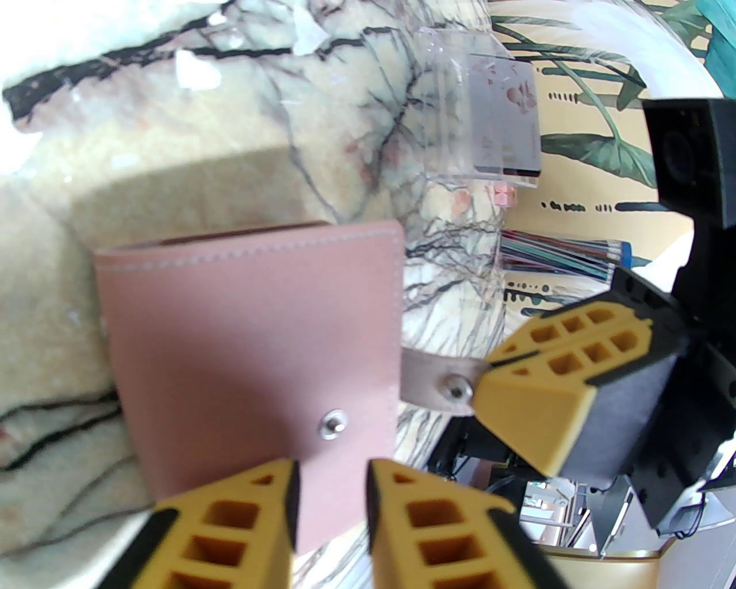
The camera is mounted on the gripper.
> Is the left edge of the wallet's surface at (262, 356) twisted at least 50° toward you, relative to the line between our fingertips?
No
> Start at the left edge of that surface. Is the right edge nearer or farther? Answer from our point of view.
Farther
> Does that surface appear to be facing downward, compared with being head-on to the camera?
Yes
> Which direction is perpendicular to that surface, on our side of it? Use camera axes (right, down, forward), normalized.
[0.65, 0.22, -0.73]
